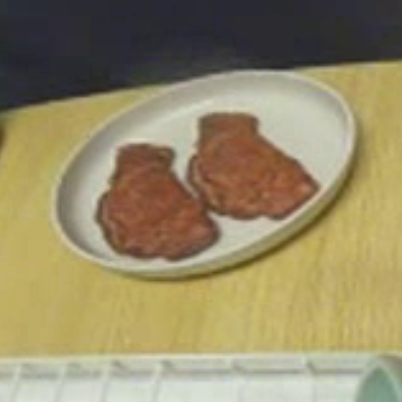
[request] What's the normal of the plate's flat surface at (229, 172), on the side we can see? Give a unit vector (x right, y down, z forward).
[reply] (-0.30, -0.59, -0.75)
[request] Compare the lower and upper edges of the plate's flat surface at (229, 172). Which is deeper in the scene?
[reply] upper
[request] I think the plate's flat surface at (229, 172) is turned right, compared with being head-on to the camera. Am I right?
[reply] no
